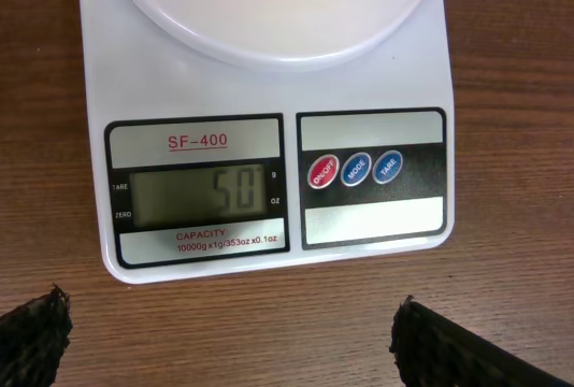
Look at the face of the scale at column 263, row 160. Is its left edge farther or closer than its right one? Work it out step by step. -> Normal (right, down, forward): (0.30, 0.06, -0.95)
Result: Closer
